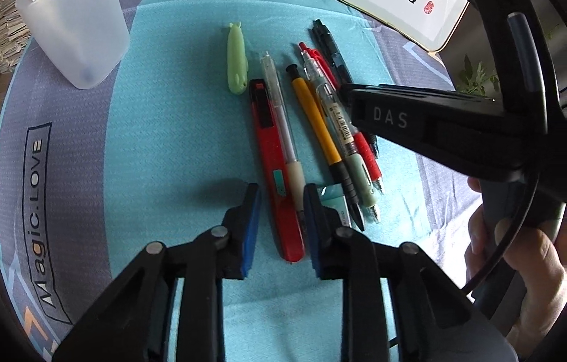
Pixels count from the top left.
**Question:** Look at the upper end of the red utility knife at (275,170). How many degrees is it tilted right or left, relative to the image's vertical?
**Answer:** Left by 13°

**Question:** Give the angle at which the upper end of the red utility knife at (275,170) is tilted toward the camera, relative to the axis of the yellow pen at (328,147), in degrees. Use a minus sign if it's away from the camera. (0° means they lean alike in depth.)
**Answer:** 2

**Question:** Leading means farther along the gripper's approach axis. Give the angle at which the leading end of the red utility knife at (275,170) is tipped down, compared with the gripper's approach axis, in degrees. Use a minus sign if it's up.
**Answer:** -62

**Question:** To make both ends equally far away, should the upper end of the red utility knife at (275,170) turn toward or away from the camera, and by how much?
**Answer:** Turn it toward the camera by 5°

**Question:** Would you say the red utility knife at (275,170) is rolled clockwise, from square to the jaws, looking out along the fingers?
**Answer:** No

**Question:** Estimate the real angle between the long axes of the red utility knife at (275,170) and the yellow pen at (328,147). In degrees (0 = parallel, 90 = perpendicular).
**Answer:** 10°

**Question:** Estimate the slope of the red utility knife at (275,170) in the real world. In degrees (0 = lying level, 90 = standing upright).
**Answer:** 3°

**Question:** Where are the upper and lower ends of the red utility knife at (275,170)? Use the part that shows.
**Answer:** (256,78) and (296,261)

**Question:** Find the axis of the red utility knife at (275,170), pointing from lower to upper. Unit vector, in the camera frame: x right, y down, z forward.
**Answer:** x=-0.22, y=-0.98, z=0.02

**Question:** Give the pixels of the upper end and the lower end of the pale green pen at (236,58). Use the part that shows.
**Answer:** (235,22) and (238,94)

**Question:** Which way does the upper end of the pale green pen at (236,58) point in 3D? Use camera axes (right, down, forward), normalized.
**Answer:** x=-0.15, y=-0.98, z=0.12

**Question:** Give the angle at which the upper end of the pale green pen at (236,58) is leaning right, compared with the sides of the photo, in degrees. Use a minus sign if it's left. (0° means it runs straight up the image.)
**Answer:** -3

